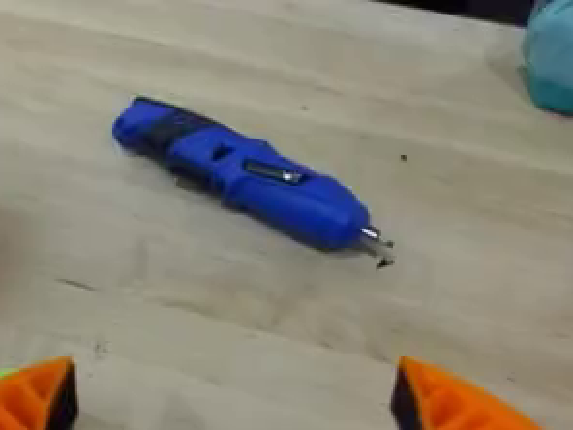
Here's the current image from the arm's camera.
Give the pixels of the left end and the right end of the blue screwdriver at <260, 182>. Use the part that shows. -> <120, 110> and <396, 254>
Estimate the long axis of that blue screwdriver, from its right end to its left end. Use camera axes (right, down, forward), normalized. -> (-0.87, -0.46, 0.16)
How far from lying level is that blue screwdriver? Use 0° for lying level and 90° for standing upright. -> 0 degrees.
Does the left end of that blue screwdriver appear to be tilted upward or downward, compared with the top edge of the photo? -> Upward.
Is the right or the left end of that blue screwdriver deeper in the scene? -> The left end.
